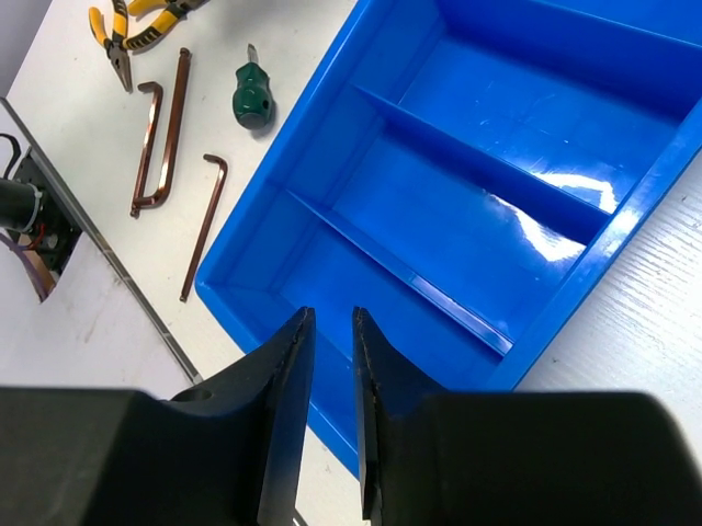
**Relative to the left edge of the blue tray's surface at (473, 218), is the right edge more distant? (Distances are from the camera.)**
No

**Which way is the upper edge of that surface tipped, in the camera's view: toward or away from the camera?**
Away

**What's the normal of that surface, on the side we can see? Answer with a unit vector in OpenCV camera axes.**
[-0.49, -0.15, -0.86]

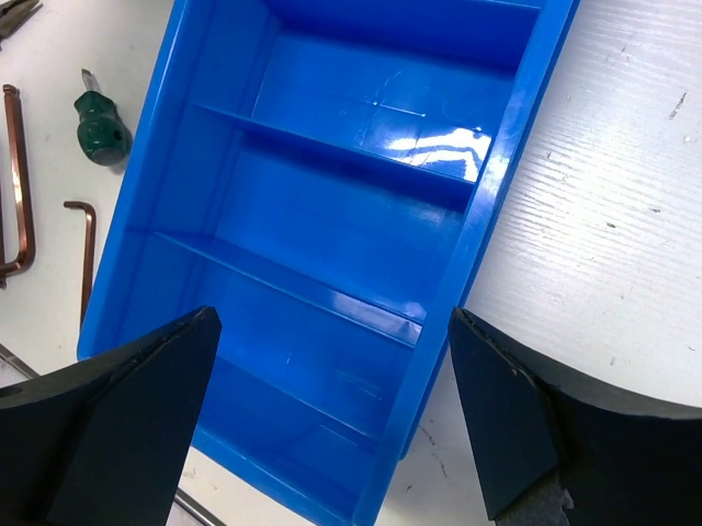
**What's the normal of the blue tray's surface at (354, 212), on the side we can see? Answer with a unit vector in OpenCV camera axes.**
[-0.36, -0.02, -0.93]

